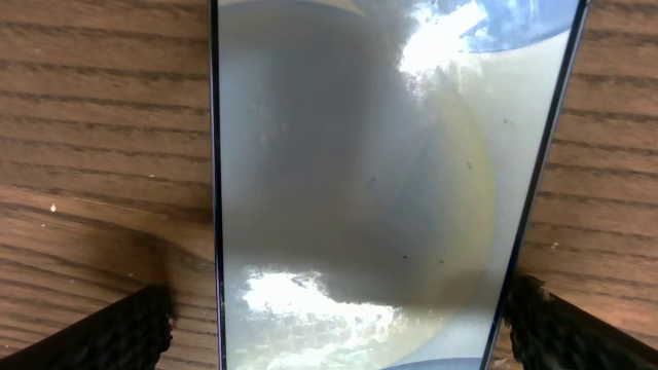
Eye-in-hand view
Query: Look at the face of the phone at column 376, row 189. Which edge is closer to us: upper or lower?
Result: upper
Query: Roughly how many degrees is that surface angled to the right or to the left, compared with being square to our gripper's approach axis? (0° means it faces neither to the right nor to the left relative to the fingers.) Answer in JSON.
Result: {"direction": "left", "degrees": 3}
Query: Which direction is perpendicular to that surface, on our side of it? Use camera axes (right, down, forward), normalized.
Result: x=-0.06, y=0.30, z=-0.95
